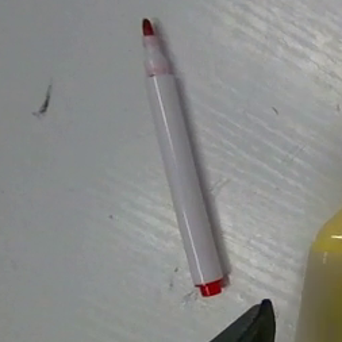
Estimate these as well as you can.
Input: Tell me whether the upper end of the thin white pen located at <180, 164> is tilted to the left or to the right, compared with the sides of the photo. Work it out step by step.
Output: Ends: upper <146, 19>; lower <211, 296>
Result: to the left
